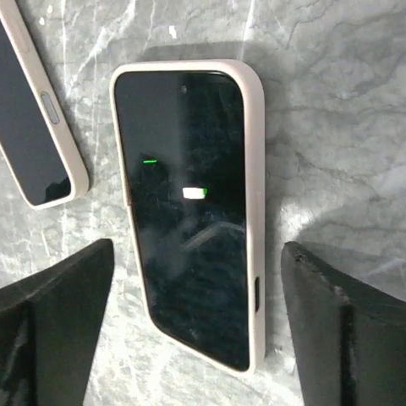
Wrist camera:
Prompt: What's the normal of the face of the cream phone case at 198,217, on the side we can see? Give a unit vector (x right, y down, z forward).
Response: [-0.60, 0.36, -0.71]

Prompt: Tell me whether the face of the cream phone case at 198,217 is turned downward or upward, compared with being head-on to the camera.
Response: downward

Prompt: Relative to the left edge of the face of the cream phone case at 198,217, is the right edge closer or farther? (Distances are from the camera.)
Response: closer

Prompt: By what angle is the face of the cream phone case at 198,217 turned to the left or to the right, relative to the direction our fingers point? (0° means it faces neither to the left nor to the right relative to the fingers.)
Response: to the left by 38 deg

